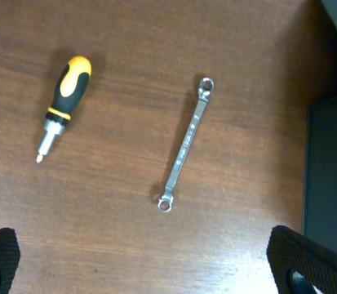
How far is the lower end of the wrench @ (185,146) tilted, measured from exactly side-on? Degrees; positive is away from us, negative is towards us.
-7

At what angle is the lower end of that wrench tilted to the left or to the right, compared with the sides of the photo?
21 degrees left.

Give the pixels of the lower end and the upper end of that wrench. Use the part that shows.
(160,211) and (211,78)

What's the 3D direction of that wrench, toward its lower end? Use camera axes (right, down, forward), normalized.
[-0.36, 0.93, -0.08]

